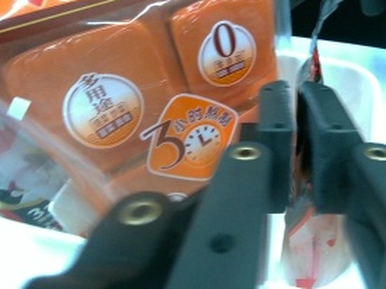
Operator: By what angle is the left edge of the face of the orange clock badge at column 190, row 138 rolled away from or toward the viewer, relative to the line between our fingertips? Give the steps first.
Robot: Normal (right, down, forward): x=0.40, y=0.40, z=-0.82
Line between the fingertips: x=0.97, y=0.01, z=-0.26
Result: 37° toward
